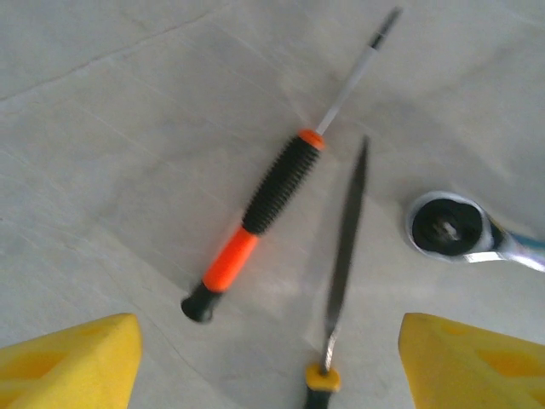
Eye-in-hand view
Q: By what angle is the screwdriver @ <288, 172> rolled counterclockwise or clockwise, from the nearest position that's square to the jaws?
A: 35° CW
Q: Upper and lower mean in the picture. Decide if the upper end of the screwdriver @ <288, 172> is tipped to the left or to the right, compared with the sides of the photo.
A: Right
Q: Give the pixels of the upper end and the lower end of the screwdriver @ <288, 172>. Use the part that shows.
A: <400, 8> and <189, 318>
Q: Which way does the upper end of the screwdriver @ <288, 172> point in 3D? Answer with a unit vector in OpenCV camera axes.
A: x=0.56, y=-0.81, z=-0.17
